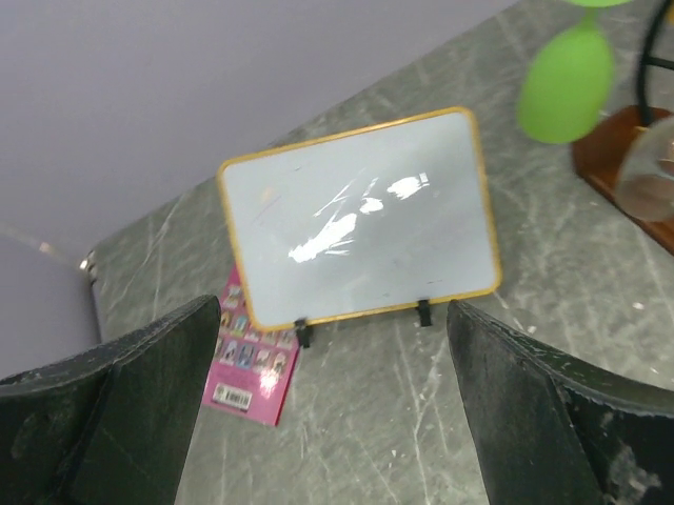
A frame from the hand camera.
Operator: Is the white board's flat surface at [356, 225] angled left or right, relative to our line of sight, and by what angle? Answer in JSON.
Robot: {"direction": "left", "degrees": 4}
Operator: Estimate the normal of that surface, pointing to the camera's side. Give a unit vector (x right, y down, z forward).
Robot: x=-0.11, y=0.12, z=-0.99
